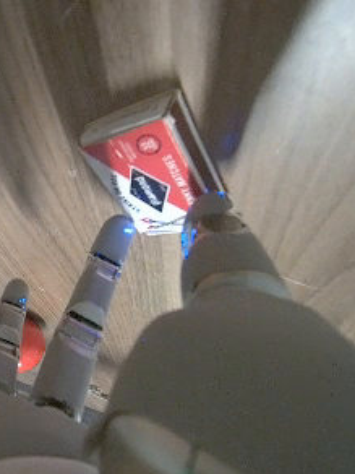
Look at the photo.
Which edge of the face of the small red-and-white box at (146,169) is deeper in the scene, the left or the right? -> Left
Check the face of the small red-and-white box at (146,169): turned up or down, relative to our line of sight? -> Down
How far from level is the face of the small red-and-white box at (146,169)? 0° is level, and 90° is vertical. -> 3°
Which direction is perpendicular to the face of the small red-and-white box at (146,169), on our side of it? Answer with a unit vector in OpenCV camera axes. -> x=-0.25, y=0.80, z=-0.54
